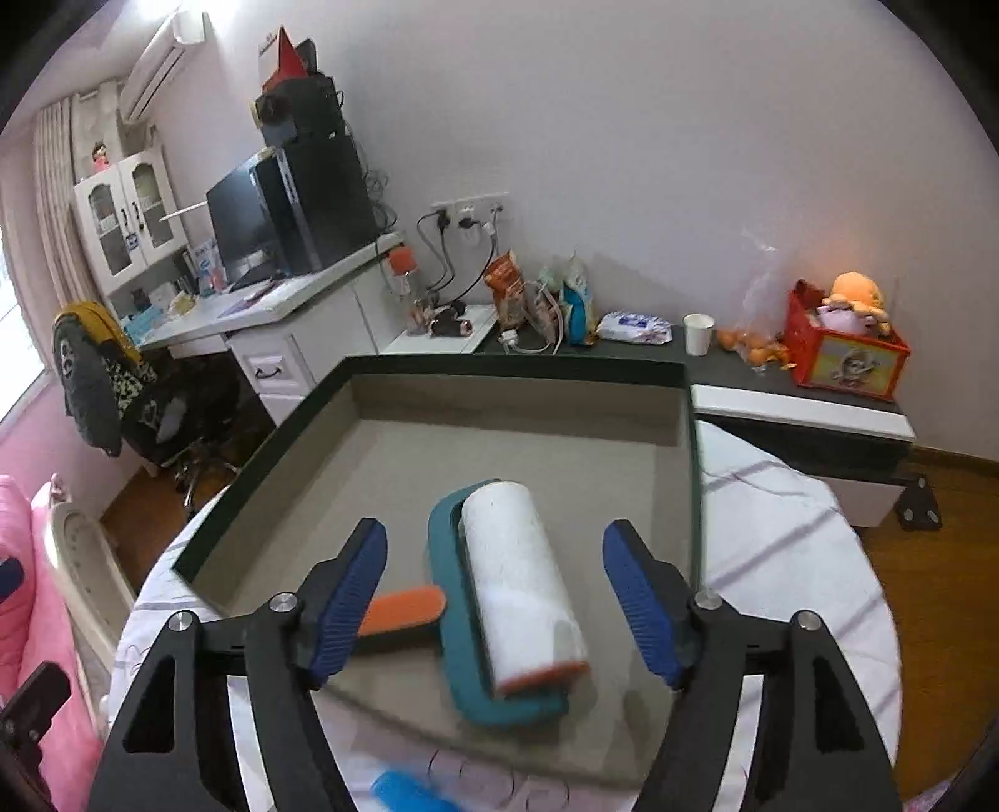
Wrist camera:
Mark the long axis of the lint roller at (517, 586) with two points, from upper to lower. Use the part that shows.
(494, 482) and (539, 689)
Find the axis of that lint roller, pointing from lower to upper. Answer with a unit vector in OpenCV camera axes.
(-0.17, -0.60, 0.78)
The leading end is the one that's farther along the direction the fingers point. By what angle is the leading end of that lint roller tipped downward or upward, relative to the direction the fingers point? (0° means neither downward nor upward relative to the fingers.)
Up by 26 degrees.
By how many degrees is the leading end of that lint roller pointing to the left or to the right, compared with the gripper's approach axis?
Left by 10 degrees.
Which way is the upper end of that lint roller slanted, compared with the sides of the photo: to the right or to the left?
Left.
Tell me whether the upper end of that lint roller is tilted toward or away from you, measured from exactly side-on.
Away.
